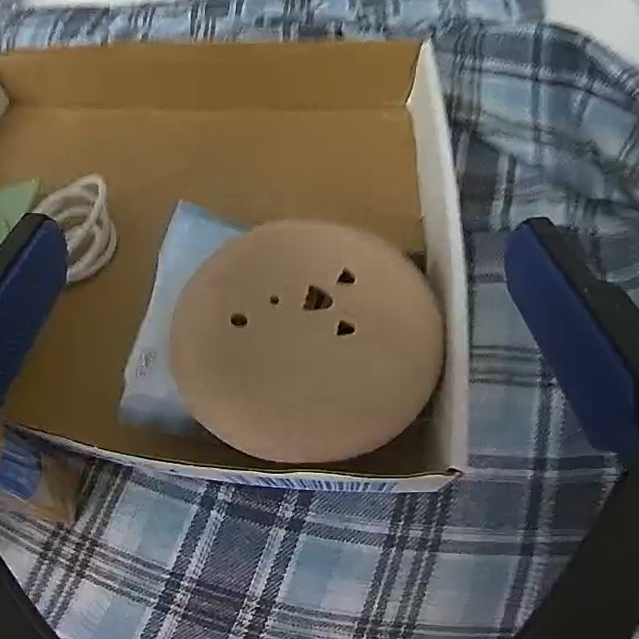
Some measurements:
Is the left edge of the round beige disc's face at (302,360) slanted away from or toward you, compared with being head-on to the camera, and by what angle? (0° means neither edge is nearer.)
0 degrees.
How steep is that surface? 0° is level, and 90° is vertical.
6 degrees.
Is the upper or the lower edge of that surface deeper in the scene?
The upper edge.
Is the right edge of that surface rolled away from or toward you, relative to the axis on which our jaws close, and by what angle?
Toward me by 2 degrees.
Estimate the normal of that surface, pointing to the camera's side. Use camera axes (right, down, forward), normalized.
[0.03, -0.42, -0.91]
